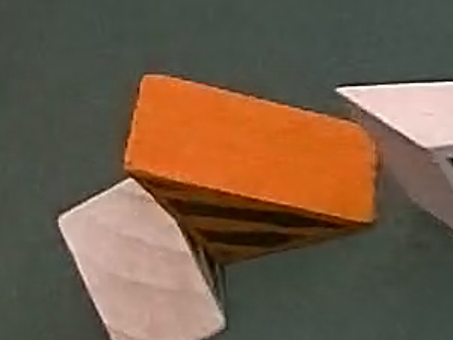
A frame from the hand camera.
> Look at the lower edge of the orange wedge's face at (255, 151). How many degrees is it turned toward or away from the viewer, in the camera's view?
Toward the viewer by 21 degrees
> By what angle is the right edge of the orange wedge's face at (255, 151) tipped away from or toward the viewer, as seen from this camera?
Away from the viewer by 17 degrees
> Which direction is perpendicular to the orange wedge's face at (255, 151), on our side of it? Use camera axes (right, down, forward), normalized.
(0.25, -0.33, -0.91)
